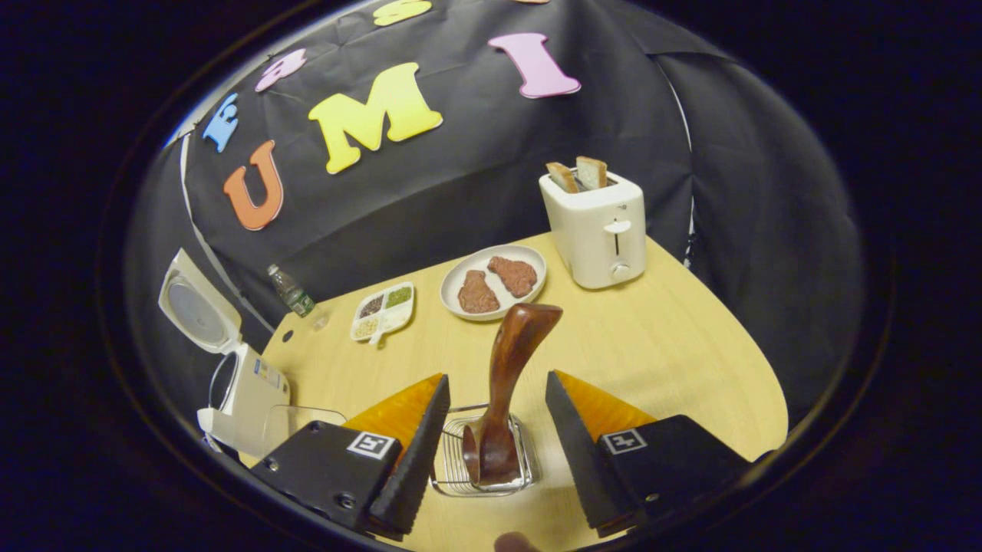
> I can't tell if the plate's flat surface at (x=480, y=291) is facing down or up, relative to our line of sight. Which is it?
up
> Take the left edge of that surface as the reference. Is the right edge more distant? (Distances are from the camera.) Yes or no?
no
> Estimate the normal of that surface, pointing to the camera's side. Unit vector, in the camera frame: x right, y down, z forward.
(-0.36, -0.73, -0.59)
